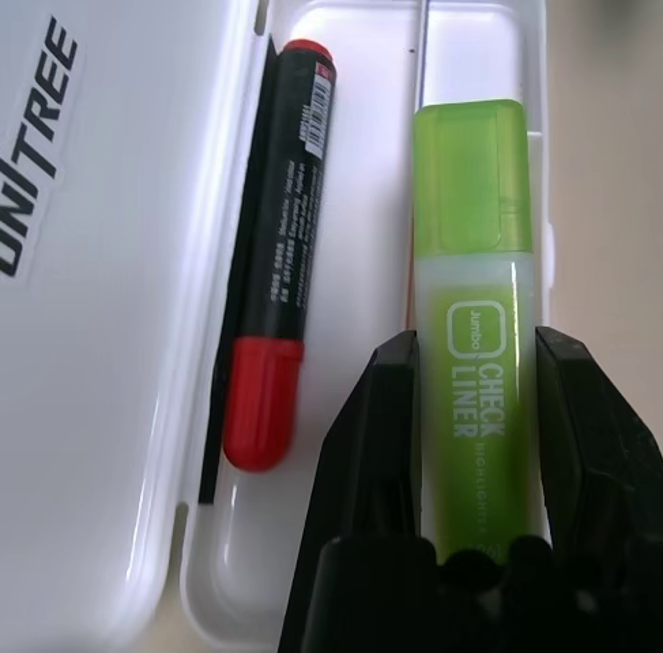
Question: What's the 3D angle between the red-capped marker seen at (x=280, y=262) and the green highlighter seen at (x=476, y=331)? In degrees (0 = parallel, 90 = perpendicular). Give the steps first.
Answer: Ends: lower (x=253, y=471); upper (x=310, y=41)
Axis, upper to lower (right, down, forward): [-0.10, 0.97, -0.23]
Other ends: upper (x=466, y=102); lower (x=485, y=562)
Other axis, lower to upper: [-0.01, -0.99, 0.12]
Result: 9°

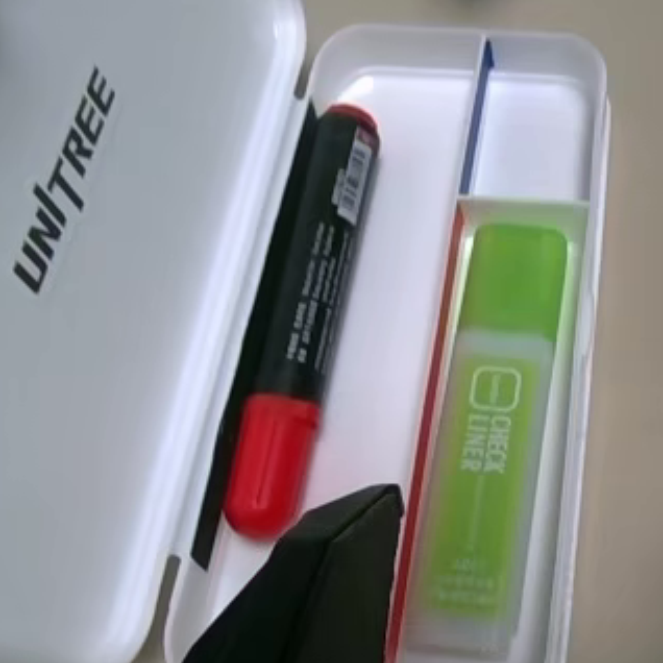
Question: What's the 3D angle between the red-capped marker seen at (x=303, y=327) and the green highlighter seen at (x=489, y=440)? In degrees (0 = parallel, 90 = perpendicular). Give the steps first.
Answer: Ends: lower (x=254, y=537); upper (x=355, y=108)
Axis, upper to lower (right, down, forward): [-0.20, 0.86, -0.46]
Other ends: upper (x=524, y=223); lower (x=456, y=653)
Other axis, lower to upper: [0.22, -0.86, 0.47]
Result: 1°

